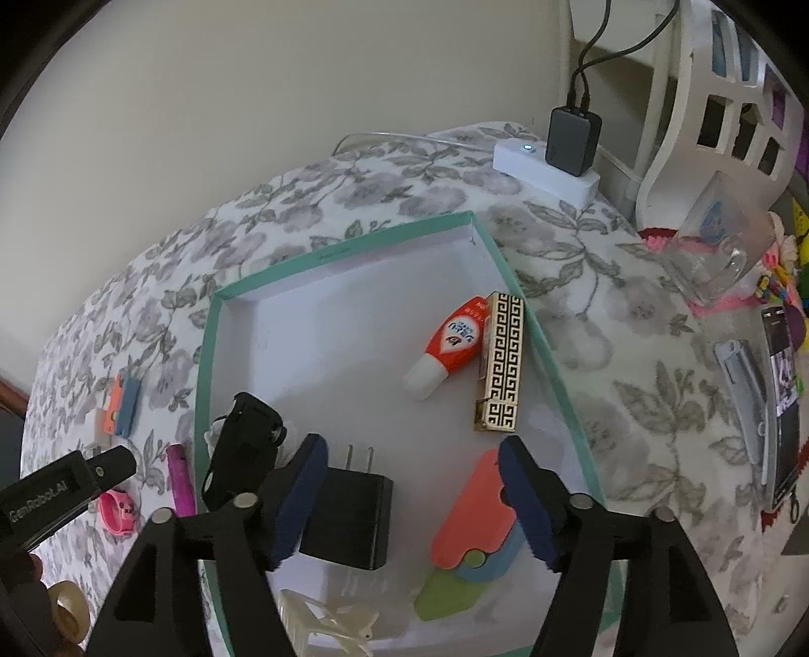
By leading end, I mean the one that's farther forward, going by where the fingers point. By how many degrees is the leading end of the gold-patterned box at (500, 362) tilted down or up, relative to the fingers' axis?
62° up

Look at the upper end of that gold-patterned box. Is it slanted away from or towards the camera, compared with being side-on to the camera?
away from the camera

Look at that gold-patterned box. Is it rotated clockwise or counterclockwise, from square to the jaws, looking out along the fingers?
clockwise

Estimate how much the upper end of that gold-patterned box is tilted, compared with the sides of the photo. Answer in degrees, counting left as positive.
-5

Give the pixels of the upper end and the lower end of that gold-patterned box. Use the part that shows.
(505, 292) and (492, 431)

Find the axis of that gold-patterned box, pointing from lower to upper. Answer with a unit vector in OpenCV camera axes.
x=0.16, y=-0.94, z=0.31

